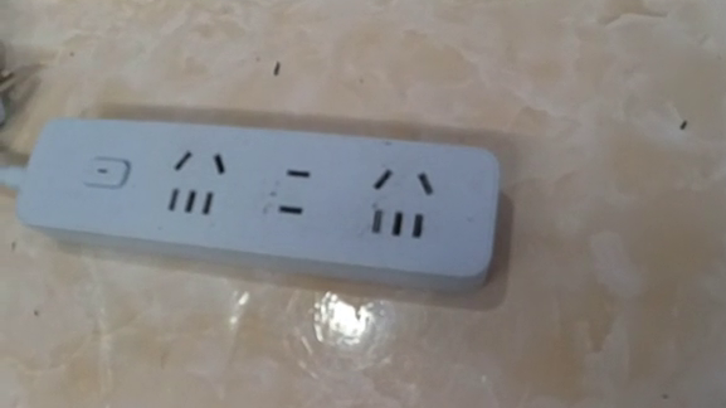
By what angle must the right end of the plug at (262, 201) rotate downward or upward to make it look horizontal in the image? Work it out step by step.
Ends: right (494, 233); left (20, 170)
Result: Turn it 8° upward.
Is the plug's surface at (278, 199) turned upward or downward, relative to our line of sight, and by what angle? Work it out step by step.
Normal (right, down, forward): [-0.15, -0.35, -0.92]
Result: 22° upward.
